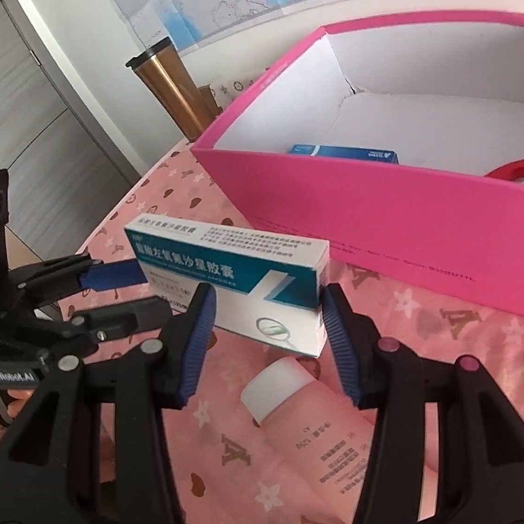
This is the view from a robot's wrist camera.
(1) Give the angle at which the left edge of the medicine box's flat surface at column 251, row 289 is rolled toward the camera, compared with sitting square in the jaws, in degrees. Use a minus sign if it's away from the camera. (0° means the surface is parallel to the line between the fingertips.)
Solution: -24
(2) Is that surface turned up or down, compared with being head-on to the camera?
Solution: Down.
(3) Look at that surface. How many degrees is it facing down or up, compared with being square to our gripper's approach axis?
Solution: Down by 15°.
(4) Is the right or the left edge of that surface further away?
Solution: Left.
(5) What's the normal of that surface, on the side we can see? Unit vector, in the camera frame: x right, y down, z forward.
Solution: (-0.42, 0.57, -0.71)
